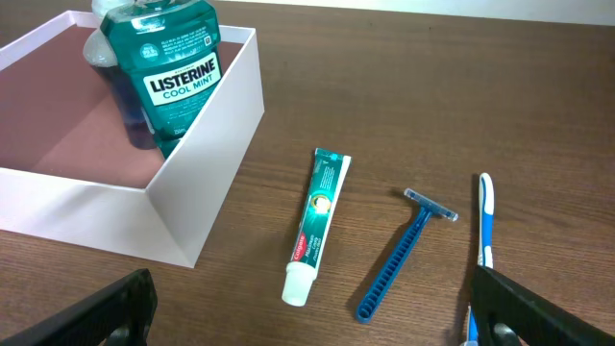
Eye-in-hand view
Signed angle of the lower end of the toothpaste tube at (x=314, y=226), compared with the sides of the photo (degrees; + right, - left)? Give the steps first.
Ends: lower (x=292, y=305); upper (x=334, y=152)
Result: -15
